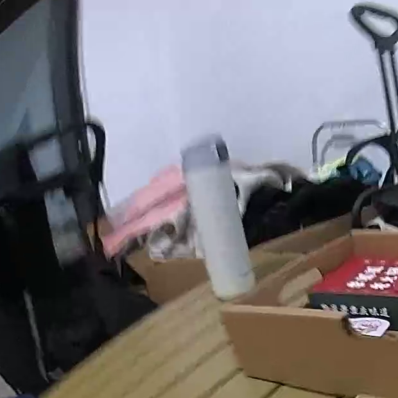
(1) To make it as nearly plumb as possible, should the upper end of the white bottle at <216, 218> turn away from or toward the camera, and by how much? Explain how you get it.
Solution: Ends: upper <200, 140>; lower <237, 297>
Axis, lower to upper (right, down, forward): x=-0.27, y=-0.96, z=-0.09
Up: x=-0.28, y=-0.96, z=-0.06
Result: Turn it away from the camera by 1°
